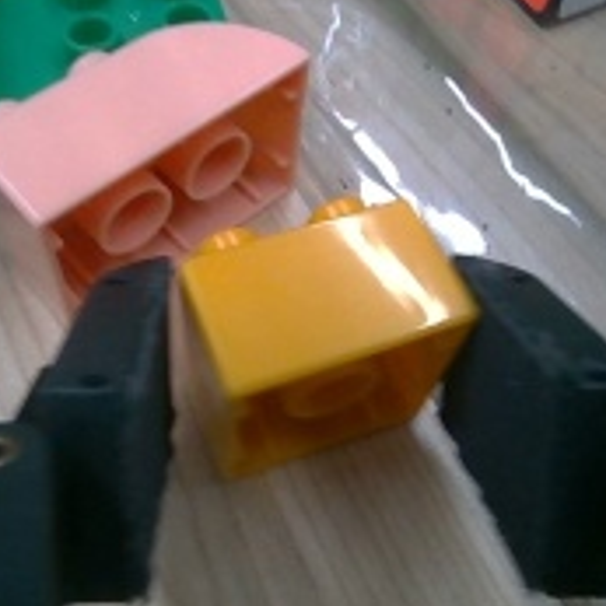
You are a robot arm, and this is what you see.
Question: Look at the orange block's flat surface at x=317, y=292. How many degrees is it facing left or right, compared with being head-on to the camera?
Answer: 9 deg right

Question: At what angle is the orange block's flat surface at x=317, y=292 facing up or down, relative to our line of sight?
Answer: 30 deg up

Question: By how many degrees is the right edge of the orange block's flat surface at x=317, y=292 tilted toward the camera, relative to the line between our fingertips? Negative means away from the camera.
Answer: -2

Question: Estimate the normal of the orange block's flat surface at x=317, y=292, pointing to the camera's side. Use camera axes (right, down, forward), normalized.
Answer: (0.11, -0.49, -0.86)

